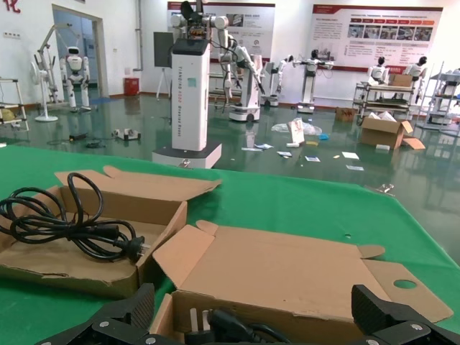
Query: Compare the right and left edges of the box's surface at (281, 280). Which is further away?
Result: right
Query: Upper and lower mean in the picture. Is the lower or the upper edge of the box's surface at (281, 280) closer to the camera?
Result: lower
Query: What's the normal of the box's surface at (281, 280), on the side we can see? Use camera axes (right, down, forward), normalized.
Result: [0.12, -0.98, -0.15]
